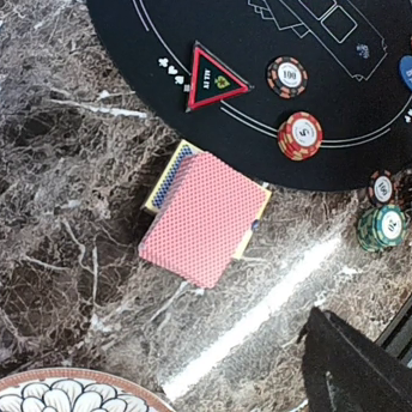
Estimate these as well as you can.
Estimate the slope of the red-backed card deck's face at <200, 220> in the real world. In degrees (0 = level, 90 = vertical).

2 degrees

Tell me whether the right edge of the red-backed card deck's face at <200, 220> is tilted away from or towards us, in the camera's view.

away

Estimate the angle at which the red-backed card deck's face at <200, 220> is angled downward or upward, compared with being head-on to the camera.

up by 3 degrees

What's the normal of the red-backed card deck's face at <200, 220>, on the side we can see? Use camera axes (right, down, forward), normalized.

[0.27, -0.08, -0.96]

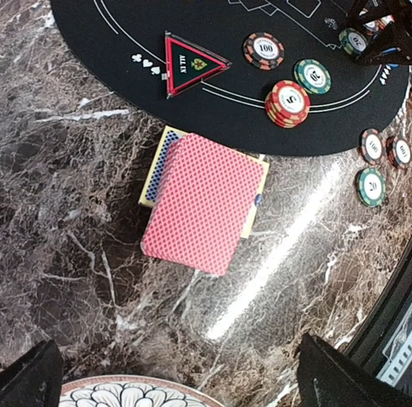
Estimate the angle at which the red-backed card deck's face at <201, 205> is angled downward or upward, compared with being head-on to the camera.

up by 3 degrees

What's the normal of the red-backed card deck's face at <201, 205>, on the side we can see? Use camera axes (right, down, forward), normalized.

[0.19, -0.06, -0.98]

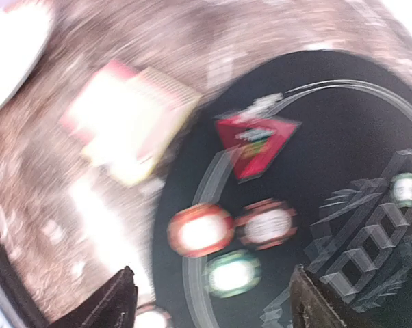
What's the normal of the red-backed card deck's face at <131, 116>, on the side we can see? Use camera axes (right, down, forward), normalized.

[0.15, 0.05, -0.99]

